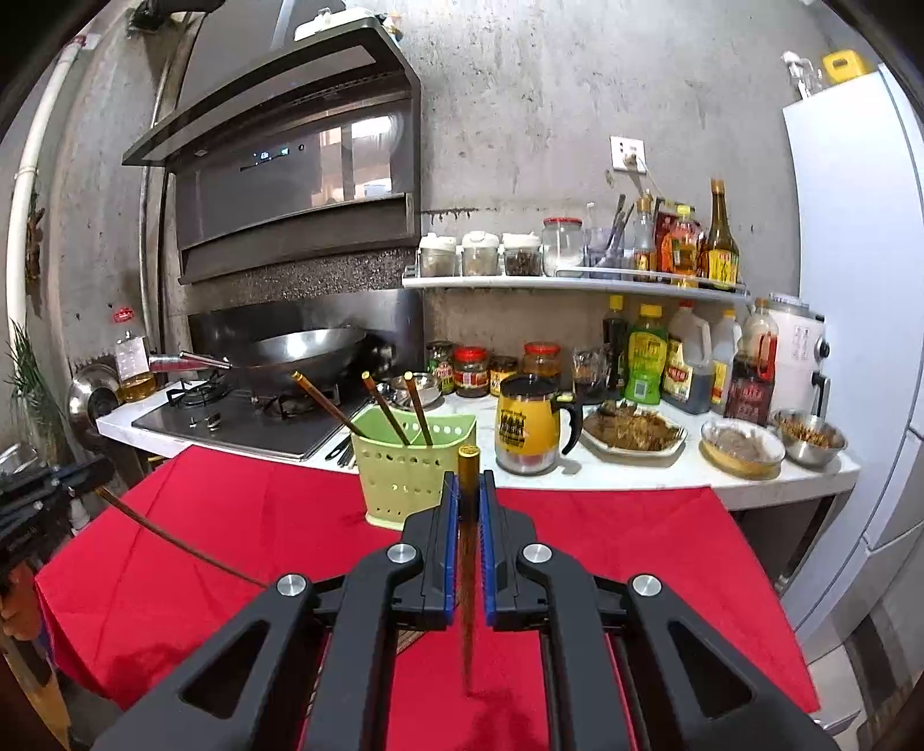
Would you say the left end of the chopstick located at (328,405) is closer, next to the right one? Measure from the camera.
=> Yes
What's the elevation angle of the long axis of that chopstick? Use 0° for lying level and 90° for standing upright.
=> 54 deg
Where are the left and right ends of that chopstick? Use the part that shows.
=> (293,372) and (365,438)
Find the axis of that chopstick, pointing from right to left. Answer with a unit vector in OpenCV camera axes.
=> [-0.40, -0.62, -0.67]
